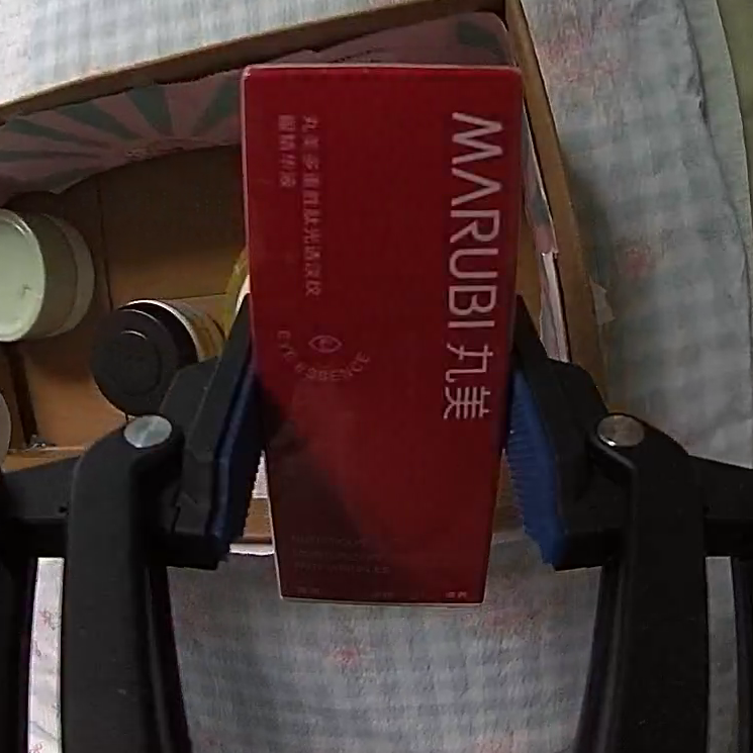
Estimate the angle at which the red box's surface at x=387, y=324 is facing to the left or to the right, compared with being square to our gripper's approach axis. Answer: 5° to the left.
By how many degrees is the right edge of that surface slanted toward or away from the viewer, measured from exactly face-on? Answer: 4° toward the viewer.
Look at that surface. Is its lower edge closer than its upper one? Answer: No.
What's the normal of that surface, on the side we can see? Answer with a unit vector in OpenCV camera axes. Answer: (-0.08, 0.41, -0.91)
